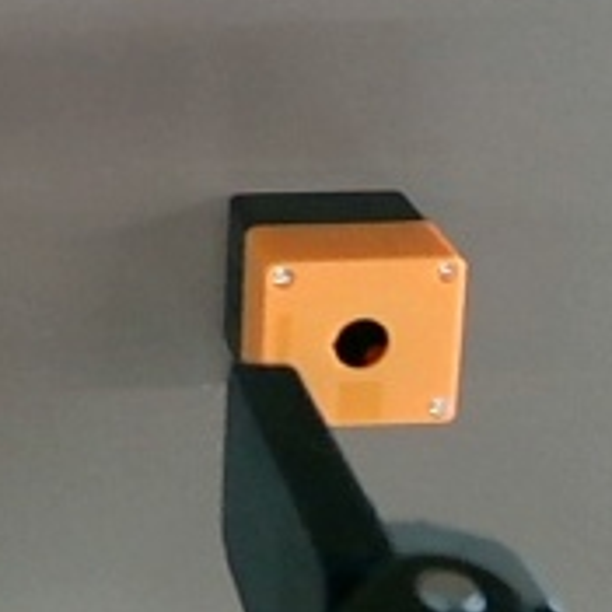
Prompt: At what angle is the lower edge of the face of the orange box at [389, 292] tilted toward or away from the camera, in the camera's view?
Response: Away by 31 degrees.

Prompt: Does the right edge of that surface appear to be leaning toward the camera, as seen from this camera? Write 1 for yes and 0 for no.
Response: 0

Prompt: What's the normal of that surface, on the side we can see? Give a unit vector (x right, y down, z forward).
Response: [0.21, 0.50, -0.84]

